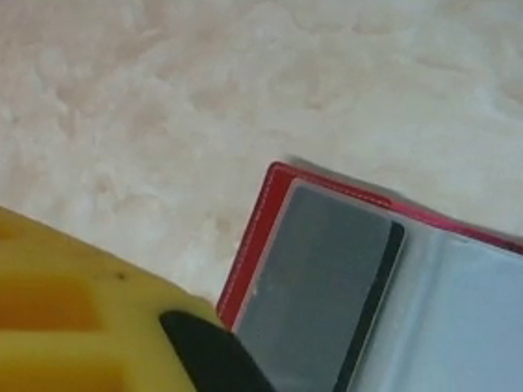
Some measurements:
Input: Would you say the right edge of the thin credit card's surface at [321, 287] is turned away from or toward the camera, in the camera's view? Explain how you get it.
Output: Normal (right, down, forward): (-0.59, -0.34, -0.73)
Result: toward
